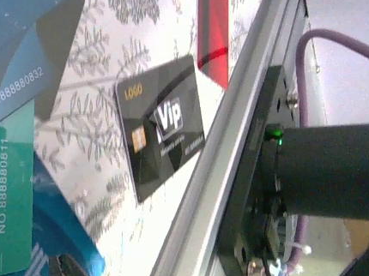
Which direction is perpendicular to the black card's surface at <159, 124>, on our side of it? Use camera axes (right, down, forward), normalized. [0.93, -0.03, -0.36]
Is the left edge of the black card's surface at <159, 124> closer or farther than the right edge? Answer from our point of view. closer
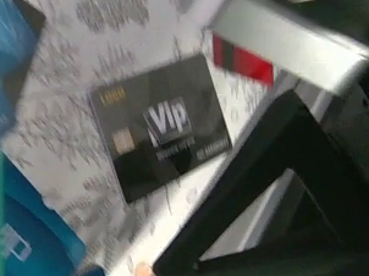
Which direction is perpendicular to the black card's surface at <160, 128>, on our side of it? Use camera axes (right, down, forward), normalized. [0.78, -0.16, -0.61]
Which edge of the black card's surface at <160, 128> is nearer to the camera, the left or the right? left
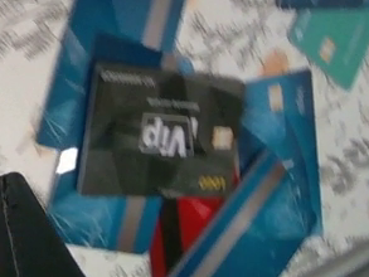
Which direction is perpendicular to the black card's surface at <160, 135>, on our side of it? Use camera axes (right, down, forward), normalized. [0.70, 0.21, -0.68]
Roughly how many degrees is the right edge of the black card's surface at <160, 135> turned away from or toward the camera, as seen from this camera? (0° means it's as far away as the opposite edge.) 44 deg away
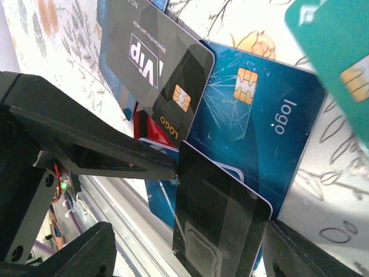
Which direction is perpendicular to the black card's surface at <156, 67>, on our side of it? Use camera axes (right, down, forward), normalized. [-0.78, 0.25, -0.57]
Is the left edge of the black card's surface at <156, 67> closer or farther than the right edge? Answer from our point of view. farther
